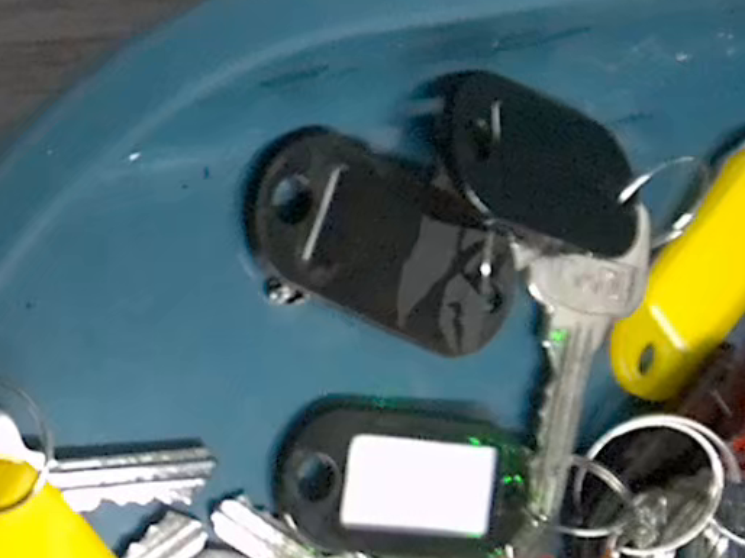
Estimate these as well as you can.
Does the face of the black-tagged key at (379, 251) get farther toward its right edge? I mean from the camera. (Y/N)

Y

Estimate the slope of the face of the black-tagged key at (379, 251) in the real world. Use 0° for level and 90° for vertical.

6°

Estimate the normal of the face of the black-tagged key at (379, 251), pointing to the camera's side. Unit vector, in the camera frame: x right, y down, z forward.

x=0.61, y=0.14, z=-0.78

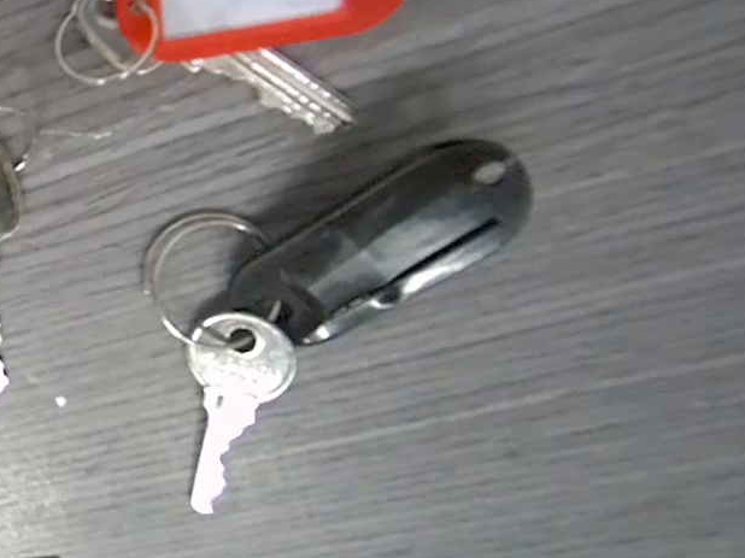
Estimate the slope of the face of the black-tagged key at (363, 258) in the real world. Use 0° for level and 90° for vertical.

25°

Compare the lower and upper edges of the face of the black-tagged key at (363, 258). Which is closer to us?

The upper edge

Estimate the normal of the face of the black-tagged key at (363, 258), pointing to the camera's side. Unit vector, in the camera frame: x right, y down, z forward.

x=0.10, y=0.61, z=-0.78

